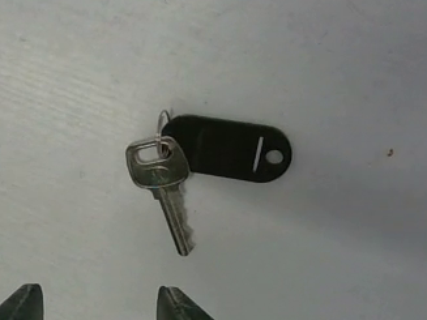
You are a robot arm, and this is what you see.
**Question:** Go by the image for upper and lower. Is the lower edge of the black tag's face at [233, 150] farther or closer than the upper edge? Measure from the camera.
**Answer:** Farther

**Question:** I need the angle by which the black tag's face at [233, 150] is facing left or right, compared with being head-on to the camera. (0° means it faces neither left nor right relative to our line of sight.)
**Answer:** 2 deg left

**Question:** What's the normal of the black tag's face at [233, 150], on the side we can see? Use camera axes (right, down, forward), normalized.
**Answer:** [-0.06, 0.33, -0.94]

